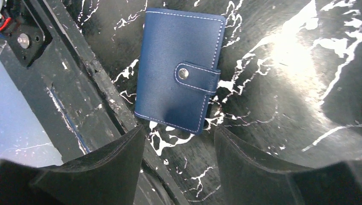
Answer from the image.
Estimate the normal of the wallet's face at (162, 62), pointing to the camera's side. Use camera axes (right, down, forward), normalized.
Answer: (-0.36, 0.15, -0.92)
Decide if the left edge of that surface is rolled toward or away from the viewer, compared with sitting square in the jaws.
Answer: away
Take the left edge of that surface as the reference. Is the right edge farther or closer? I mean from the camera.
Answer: closer
